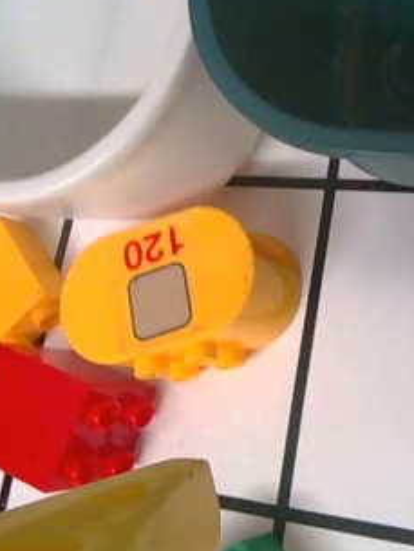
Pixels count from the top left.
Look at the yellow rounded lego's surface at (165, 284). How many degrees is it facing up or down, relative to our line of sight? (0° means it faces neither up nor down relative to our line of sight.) Up by 12°.
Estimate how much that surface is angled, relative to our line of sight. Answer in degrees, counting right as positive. -35
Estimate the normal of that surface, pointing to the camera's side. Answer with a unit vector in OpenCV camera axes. x=-0.52, y=-0.19, z=-0.83
